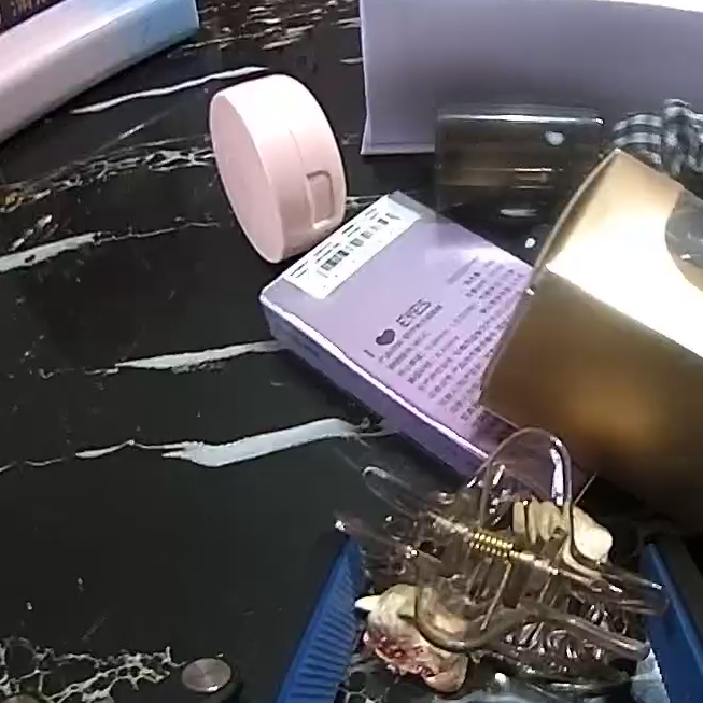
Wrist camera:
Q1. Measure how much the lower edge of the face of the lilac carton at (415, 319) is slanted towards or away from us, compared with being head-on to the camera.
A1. 39° towards

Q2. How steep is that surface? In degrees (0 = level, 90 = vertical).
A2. 1°

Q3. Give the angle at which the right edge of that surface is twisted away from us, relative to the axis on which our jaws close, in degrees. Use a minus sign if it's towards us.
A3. 1

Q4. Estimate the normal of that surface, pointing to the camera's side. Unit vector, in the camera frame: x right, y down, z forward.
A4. [-0.14, -0.59, -0.80]

